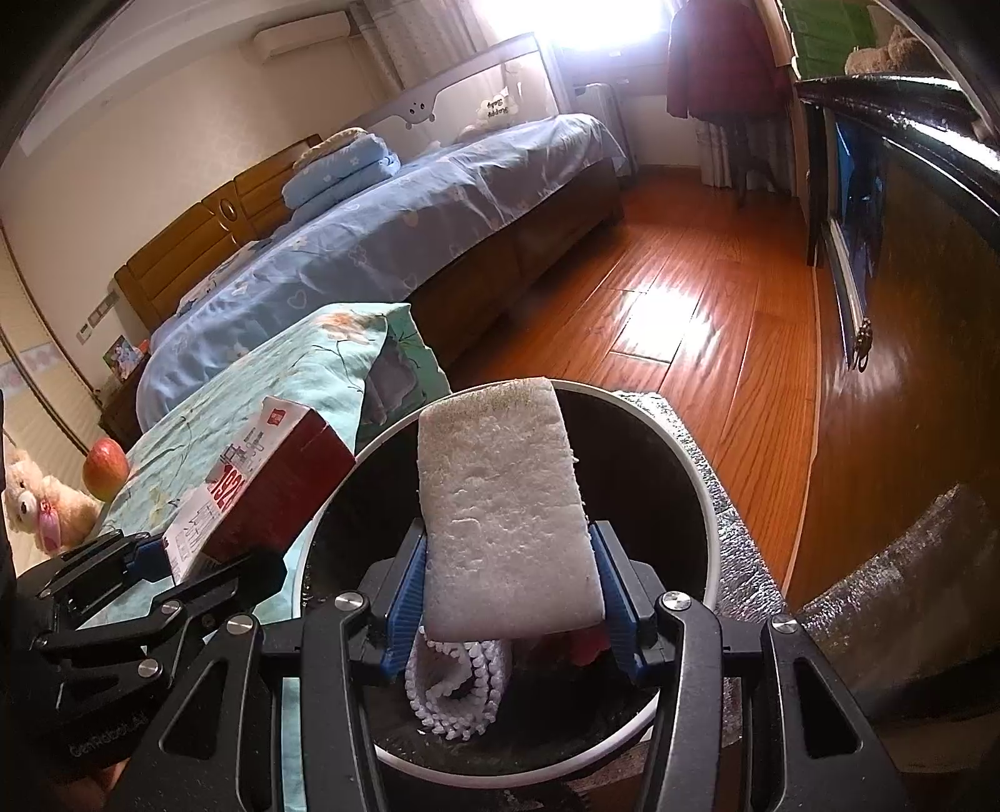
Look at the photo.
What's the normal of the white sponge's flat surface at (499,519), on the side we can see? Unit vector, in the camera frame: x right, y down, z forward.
[-0.27, -0.56, -0.78]
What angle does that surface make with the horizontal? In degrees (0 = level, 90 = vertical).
10 degrees.
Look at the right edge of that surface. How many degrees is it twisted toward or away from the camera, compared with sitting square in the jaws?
15 degrees toward the camera.
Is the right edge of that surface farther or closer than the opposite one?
Closer.
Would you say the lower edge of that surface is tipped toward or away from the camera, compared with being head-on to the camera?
Toward the camera.
